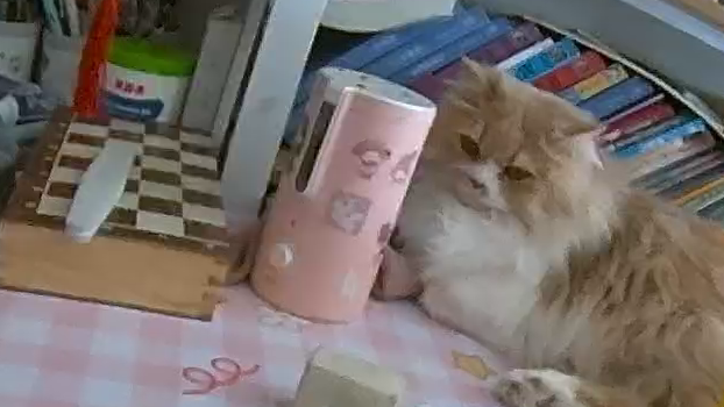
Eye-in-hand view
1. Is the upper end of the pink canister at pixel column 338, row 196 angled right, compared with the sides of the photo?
yes
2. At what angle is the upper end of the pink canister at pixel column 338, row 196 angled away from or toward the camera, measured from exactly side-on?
17° toward the camera
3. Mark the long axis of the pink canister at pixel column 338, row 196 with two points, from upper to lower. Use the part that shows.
column 378, row 77 and column 300, row 315
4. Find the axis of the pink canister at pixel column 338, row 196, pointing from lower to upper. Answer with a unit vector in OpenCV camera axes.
(0.30, -0.91, -0.29)
